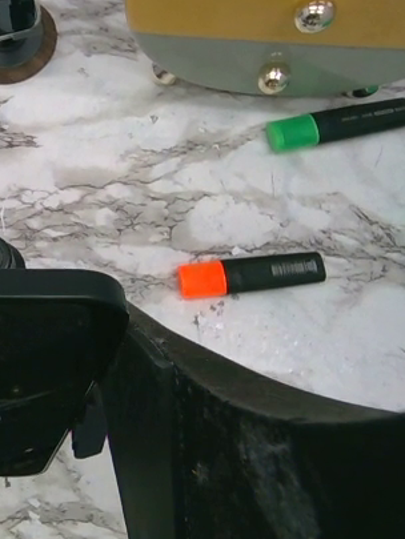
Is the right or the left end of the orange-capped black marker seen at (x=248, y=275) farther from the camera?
Right
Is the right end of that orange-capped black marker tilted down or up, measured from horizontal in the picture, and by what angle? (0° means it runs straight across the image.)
Up by 6 degrees
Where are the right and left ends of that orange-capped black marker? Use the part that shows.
(x=324, y=267) and (x=179, y=282)
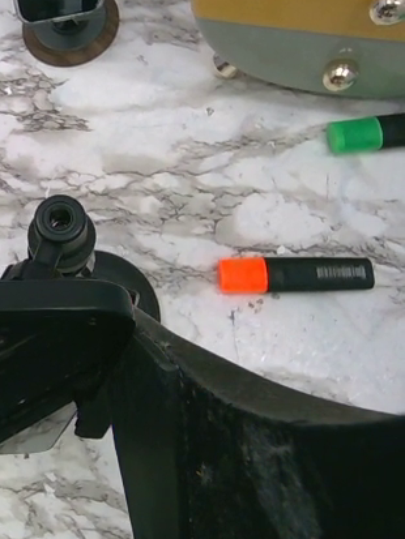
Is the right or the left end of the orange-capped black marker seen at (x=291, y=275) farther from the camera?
Right
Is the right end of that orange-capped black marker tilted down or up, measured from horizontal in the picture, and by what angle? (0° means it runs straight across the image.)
Down by 1 degree
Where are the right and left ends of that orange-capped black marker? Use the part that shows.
(x=373, y=276) and (x=219, y=274)
